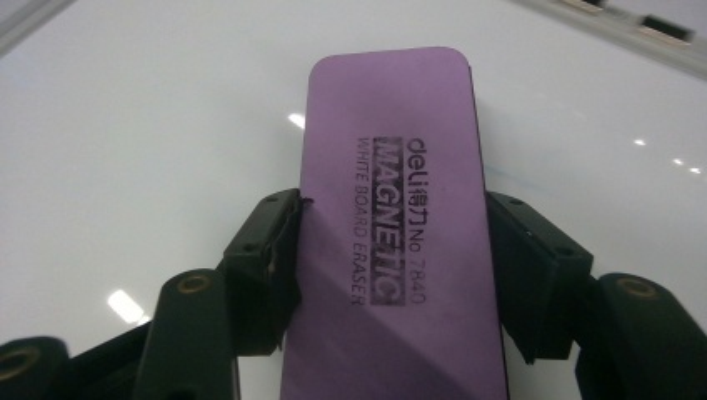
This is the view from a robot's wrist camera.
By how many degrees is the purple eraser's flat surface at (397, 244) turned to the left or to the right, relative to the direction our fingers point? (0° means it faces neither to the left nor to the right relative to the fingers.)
10 degrees left
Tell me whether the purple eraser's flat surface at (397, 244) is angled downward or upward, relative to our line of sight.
up
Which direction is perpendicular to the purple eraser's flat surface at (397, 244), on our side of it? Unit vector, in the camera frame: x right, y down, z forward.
x=-0.13, y=-0.30, z=-0.94
